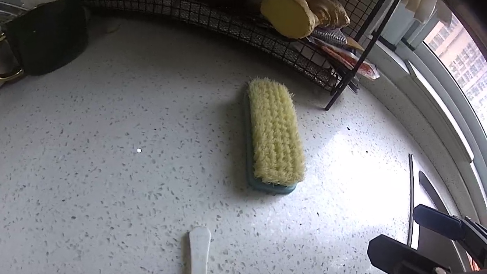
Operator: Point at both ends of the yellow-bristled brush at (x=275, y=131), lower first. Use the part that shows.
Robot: (x=281, y=186) and (x=265, y=77)
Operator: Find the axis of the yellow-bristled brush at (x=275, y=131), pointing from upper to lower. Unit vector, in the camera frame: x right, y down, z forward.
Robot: [0.04, 0.84, -0.54]
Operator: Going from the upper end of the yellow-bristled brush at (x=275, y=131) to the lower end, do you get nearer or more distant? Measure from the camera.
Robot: Nearer.
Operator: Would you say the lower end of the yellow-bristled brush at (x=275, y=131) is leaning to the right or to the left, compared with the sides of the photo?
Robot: To the right.
